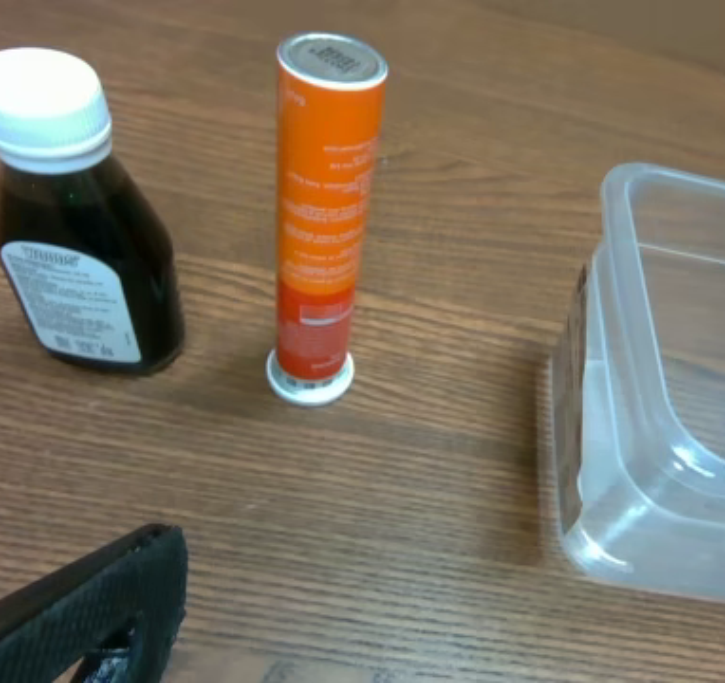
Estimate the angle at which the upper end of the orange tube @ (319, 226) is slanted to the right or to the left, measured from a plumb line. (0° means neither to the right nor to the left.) 0 deg
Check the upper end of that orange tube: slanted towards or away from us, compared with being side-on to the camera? towards us
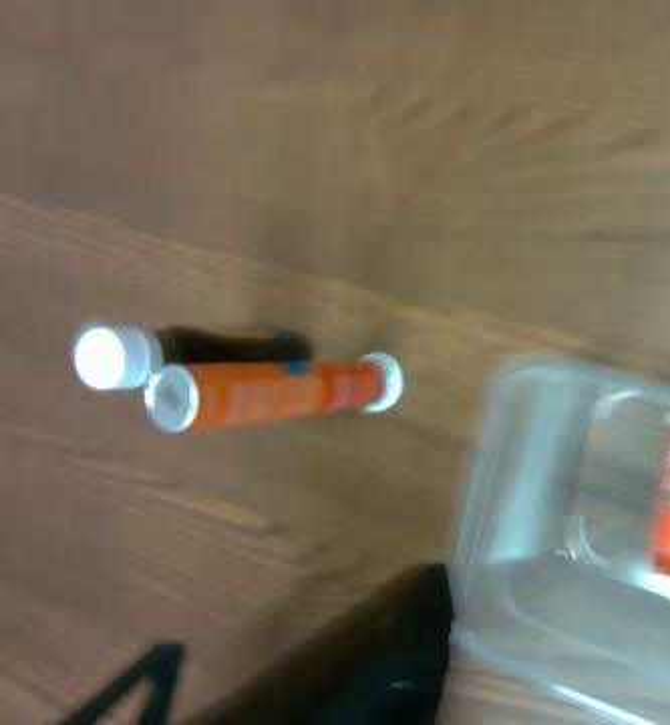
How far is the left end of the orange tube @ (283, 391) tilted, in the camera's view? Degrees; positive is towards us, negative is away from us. 47
